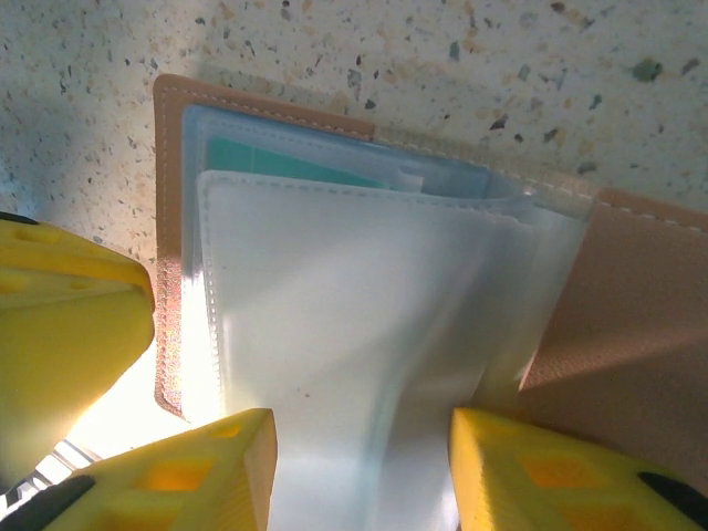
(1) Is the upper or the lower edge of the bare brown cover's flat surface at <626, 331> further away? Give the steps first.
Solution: Normal (right, down, forward): [-0.37, 0.21, -0.91]
Result: the lower edge
